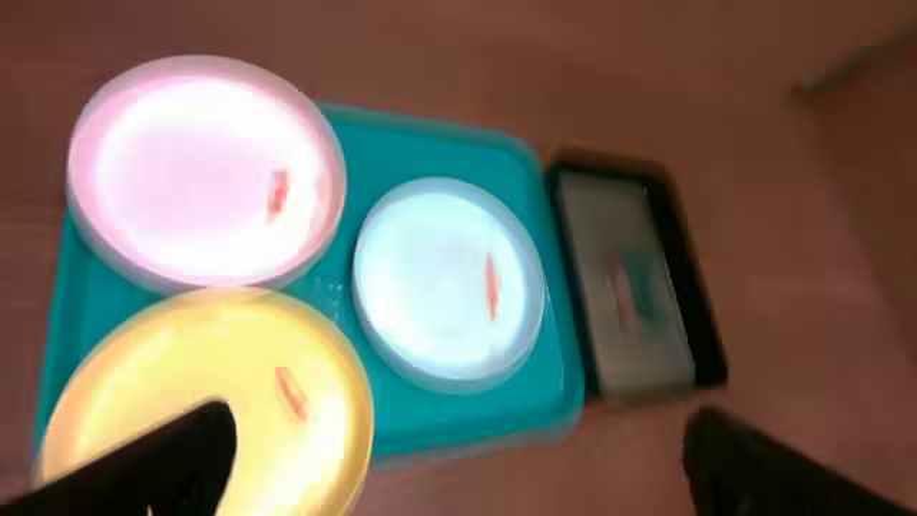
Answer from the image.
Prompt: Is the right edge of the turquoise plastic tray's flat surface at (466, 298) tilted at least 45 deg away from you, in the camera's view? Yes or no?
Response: no

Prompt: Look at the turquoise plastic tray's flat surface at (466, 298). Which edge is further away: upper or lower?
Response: upper

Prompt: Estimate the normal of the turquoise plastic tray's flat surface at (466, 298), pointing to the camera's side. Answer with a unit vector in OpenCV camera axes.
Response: [0.45, -0.33, -0.83]

